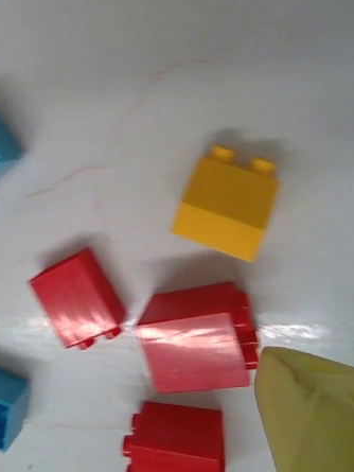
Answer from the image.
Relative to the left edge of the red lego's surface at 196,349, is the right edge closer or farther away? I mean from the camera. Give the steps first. Normal (right, down, forward): x=-0.15, y=0.25, z=-0.96
Result: Closer
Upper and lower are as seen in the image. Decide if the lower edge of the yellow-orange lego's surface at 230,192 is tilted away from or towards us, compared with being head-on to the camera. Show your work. Normal (right, down, forward): x=0.11, y=-0.51, z=-0.85
Result: Towards us
